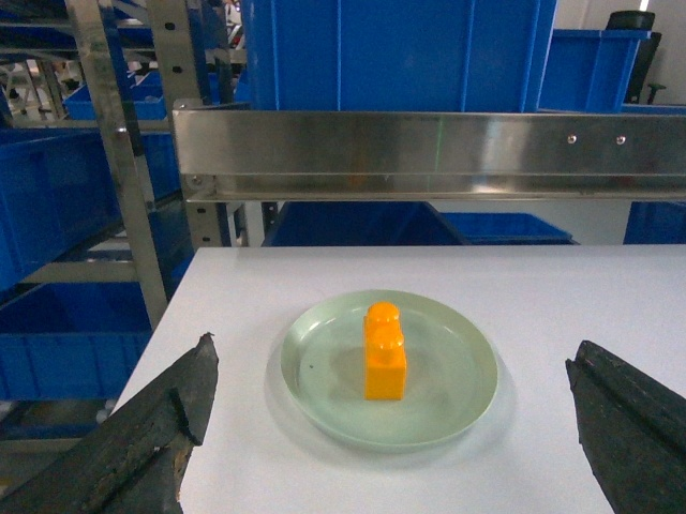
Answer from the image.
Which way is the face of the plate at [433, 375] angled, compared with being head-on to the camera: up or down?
up
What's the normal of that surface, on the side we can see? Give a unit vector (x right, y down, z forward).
[0.01, -0.85, -0.52]
